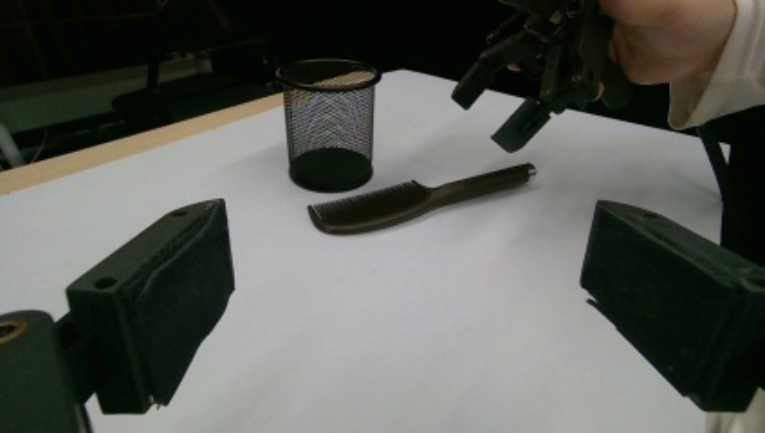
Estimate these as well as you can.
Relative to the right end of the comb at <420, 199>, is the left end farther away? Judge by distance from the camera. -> No.
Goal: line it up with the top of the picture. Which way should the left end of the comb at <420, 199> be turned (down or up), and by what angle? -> Turn it 14 degrees up.
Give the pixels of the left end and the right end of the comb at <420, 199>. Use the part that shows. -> <312, 225> and <535, 171>
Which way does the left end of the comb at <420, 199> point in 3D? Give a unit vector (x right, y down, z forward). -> [-0.93, 0.23, -0.29]
